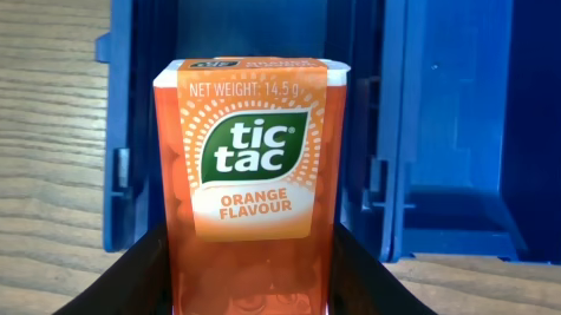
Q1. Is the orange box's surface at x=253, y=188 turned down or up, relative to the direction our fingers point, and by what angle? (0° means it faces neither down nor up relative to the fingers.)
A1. 15 degrees up

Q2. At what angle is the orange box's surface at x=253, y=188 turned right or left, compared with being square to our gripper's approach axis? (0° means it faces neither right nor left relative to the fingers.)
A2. 6 degrees right

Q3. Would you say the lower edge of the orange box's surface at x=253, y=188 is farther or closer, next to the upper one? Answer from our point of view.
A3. farther

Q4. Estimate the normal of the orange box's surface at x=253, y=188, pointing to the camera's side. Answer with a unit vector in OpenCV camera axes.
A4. x=0.12, y=0.34, z=-0.93

